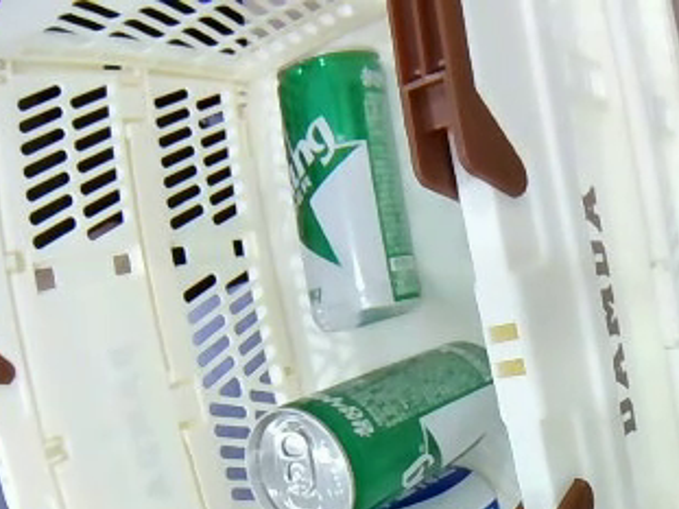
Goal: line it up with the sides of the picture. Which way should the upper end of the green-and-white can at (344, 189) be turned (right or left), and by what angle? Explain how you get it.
Ends: upper (323, 54); lower (370, 323)
Result: Turn it 10° right.
